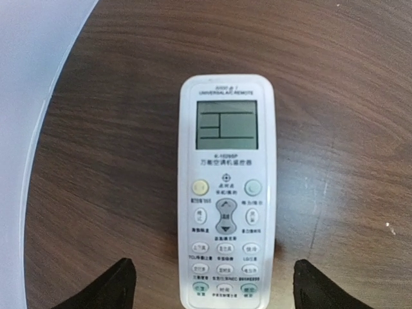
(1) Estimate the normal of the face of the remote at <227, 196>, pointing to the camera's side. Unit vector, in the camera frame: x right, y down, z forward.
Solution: [-0.11, -0.10, -0.99]
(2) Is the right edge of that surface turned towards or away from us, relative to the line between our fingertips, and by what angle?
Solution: towards by 4 deg
